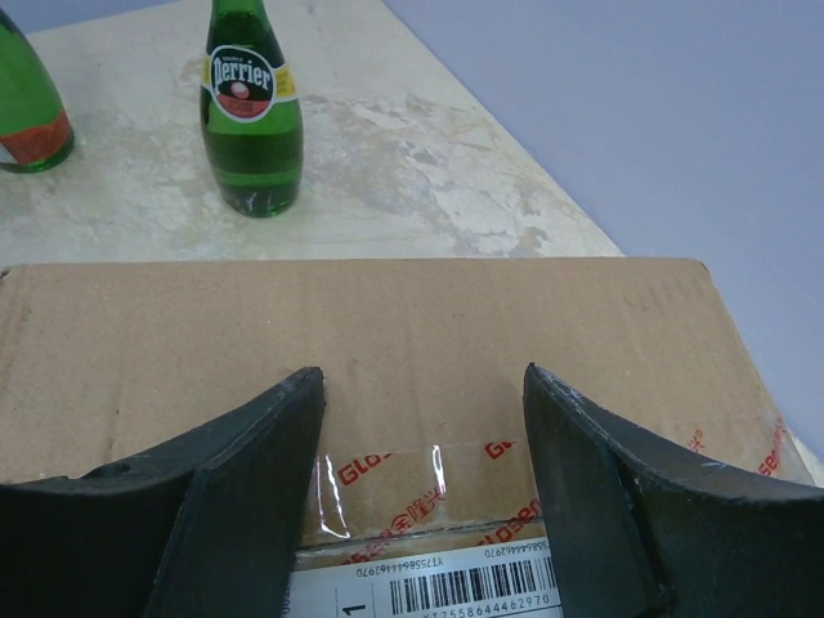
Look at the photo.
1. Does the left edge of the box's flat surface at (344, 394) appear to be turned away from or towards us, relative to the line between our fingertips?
Towards.
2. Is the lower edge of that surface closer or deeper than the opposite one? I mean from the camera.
Closer.
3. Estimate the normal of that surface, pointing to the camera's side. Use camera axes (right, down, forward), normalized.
[0.15, -0.50, -0.85]
